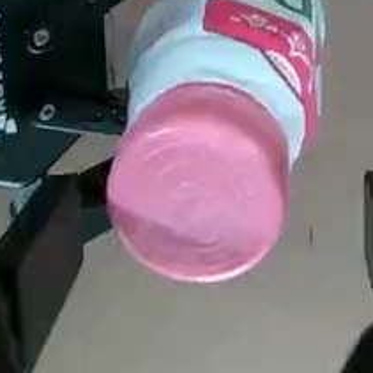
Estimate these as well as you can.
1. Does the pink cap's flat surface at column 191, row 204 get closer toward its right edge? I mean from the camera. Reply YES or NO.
YES
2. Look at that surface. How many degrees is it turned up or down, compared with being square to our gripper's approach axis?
Up by 1 deg
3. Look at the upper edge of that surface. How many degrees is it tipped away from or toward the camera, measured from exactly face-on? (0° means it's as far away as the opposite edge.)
Toward by 26 deg
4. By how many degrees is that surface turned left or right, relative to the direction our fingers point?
Left by 3 deg
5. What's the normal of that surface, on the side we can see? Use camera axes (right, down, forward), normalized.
(-0.16, 0.41, -0.90)
